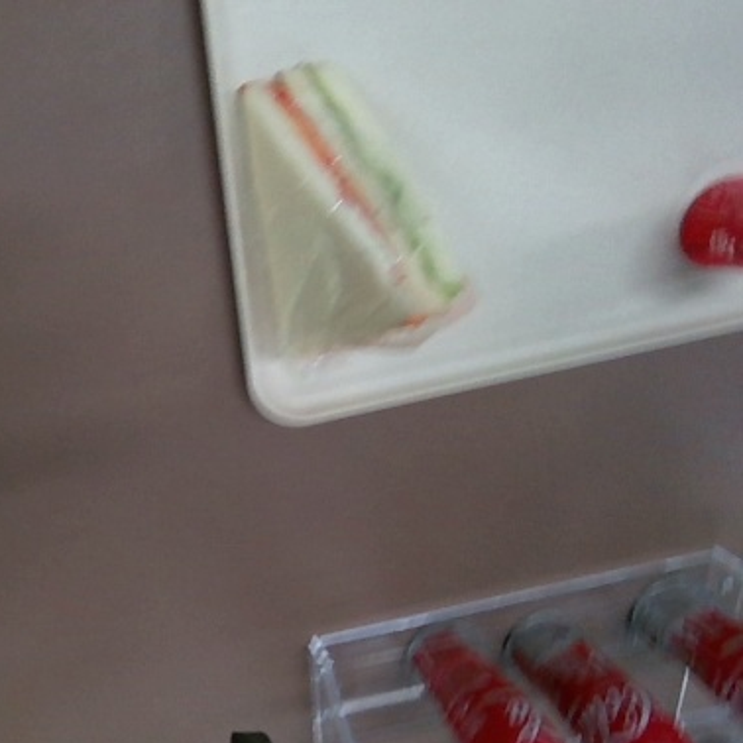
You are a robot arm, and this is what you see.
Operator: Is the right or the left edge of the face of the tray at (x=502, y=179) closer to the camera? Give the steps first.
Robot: Normal (right, down, forward): x=0.40, y=0.32, z=-0.86
Result: left
